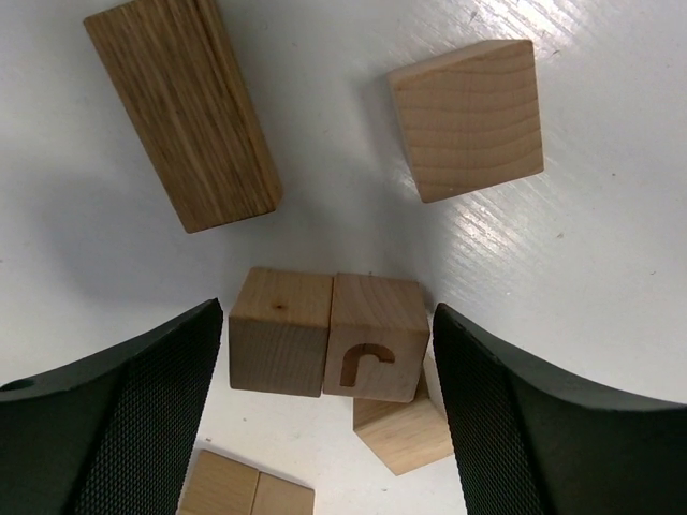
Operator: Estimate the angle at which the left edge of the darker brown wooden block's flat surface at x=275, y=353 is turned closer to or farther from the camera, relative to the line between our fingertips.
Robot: 0 degrees
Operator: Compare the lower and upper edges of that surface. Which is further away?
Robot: lower
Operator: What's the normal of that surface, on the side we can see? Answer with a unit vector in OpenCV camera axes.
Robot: [-0.02, 0.47, -0.88]
